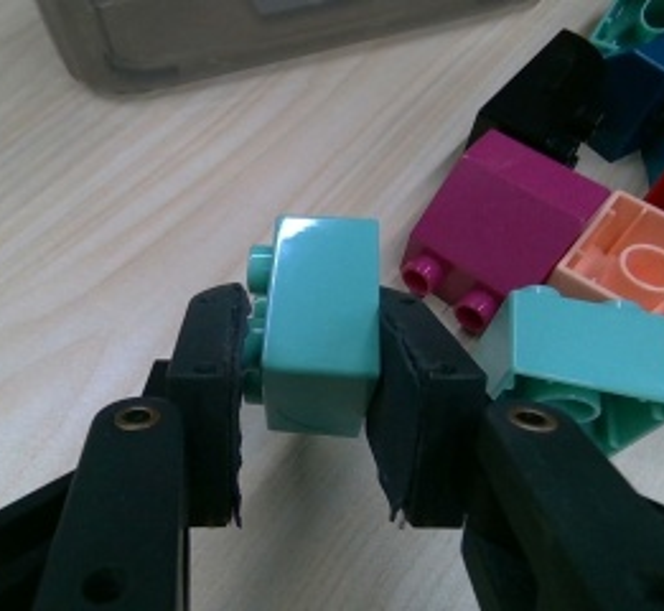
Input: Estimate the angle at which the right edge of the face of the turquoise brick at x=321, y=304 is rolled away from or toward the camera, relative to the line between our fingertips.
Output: toward by 3 degrees
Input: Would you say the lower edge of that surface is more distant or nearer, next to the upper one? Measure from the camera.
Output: nearer
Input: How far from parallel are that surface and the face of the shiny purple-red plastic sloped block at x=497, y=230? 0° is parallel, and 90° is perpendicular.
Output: 41 degrees
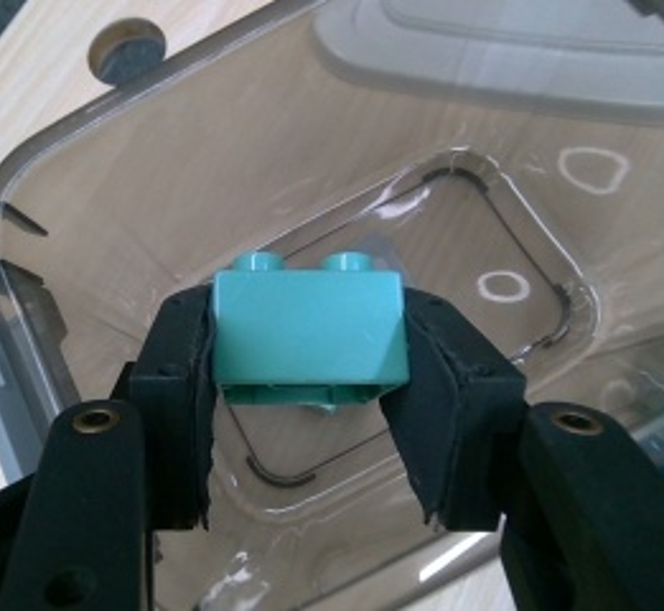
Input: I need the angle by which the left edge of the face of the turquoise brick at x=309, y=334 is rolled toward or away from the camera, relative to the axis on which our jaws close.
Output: away by 2 degrees
